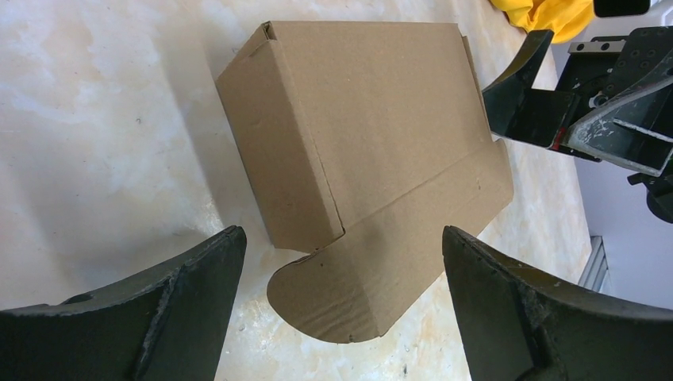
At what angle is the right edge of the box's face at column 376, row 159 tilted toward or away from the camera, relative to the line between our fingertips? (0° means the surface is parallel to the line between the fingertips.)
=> away by 42°
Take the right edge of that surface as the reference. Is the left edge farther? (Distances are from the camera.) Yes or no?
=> no
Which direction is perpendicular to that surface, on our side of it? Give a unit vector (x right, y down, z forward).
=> (0.65, -0.15, -0.74)
